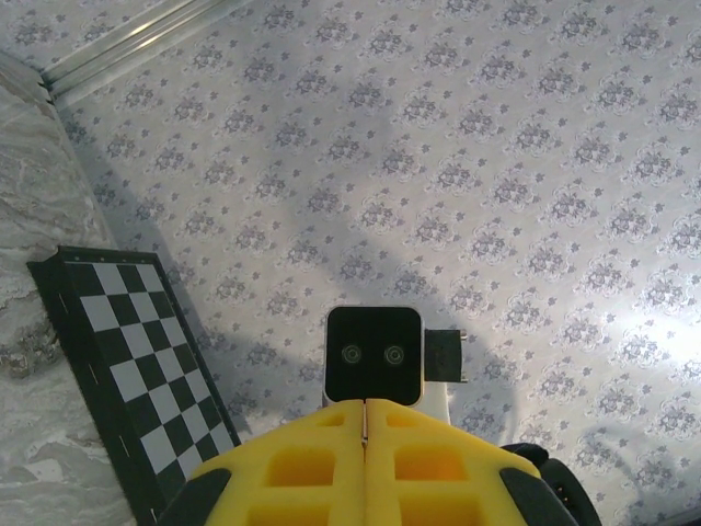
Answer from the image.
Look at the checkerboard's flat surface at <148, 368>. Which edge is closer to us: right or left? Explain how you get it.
Normal (right, down, forward): [0.89, -0.44, -0.11]
Result: the left edge

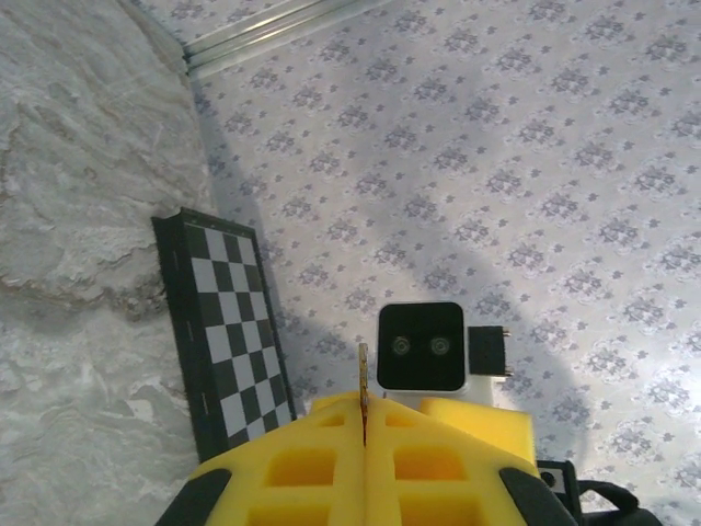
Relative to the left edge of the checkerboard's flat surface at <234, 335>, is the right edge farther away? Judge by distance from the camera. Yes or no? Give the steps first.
Normal (right, down, forward): [0.94, -0.26, -0.22]
Result: yes

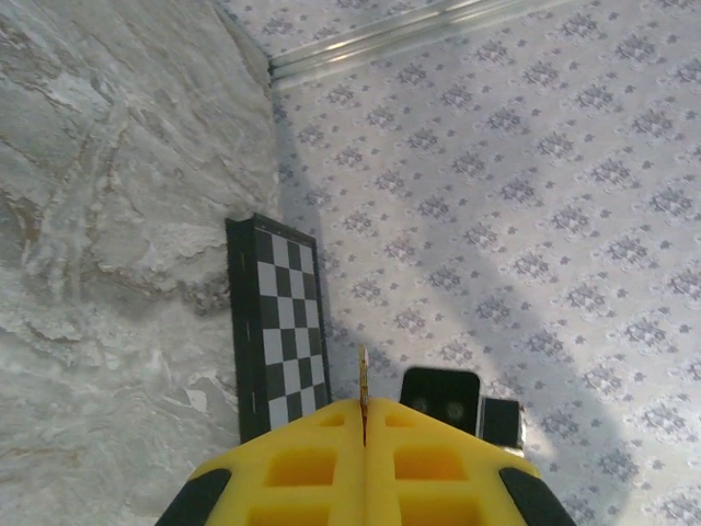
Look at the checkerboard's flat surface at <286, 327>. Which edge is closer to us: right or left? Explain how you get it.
Normal (right, down, forward): [0.94, -0.16, -0.31]
Result: the left edge

